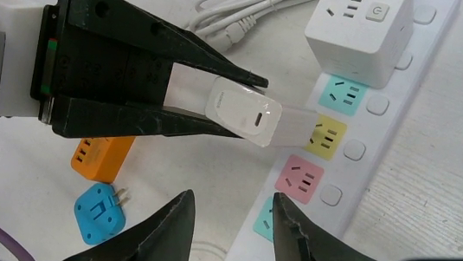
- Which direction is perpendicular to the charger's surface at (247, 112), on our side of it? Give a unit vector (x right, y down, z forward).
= (-0.58, -0.08, -0.81)
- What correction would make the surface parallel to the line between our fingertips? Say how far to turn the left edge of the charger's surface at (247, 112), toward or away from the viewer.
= Turn it 33° toward the viewer
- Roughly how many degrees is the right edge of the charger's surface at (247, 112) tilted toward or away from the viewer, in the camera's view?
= 33° toward the viewer
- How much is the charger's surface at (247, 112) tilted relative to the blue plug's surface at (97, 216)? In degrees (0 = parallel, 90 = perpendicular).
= 15°
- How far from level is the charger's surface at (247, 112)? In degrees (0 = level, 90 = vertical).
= 14°
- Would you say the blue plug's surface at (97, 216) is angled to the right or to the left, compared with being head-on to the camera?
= To the left
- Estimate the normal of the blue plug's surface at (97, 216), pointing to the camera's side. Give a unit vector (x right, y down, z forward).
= (-0.42, -0.28, -0.86)
